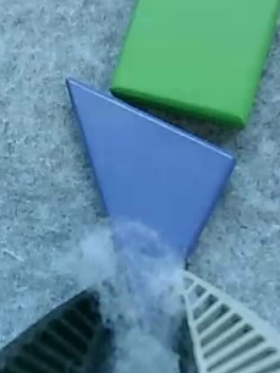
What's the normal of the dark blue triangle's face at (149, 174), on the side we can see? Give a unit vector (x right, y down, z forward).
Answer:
x=-0.14, y=-0.16, z=-0.98
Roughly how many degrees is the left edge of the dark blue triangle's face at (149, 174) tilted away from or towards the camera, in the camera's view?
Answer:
7° away from the camera
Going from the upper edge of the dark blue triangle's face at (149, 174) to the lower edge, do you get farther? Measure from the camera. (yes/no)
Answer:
no
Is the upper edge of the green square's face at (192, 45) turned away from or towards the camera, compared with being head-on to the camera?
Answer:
away from the camera
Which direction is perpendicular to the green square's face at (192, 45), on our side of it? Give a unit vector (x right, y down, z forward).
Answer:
x=-0.13, y=-0.16, z=-0.98
